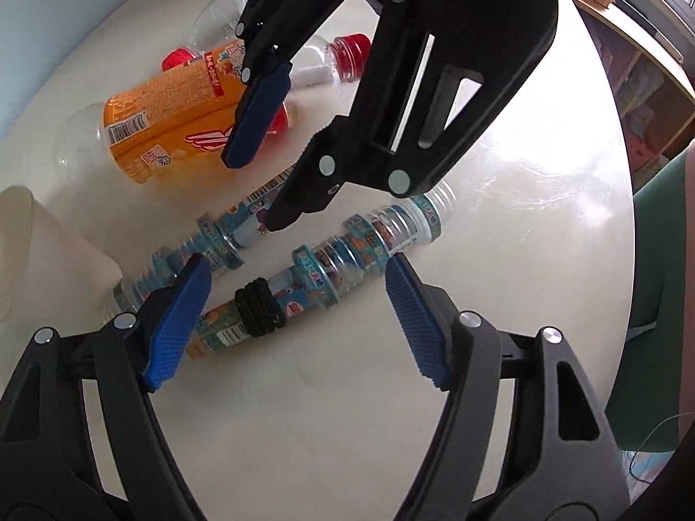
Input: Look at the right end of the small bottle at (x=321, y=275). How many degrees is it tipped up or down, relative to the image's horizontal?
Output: 30 degrees up
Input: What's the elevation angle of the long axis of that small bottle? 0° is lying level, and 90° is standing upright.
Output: 2 degrees
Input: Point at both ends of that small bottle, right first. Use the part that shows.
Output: (x=453, y=192) and (x=182, y=345)
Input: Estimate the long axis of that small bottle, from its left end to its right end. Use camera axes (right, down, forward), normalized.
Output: [0.85, -0.50, 0.13]
